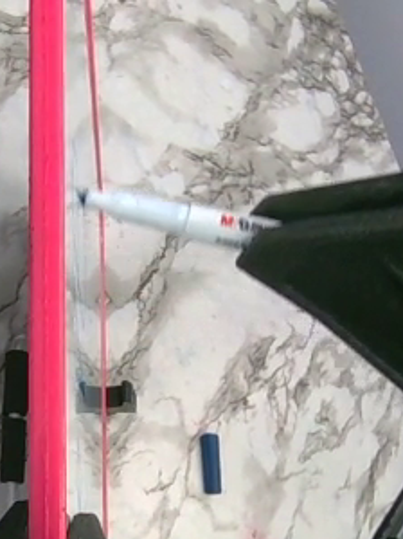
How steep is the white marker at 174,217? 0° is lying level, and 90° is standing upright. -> 39 degrees
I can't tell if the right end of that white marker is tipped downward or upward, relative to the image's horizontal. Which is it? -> down
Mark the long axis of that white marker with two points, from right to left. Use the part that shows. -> 274,239 and 77,196
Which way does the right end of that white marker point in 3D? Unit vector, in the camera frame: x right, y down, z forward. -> x=0.97, y=0.23, z=0.04
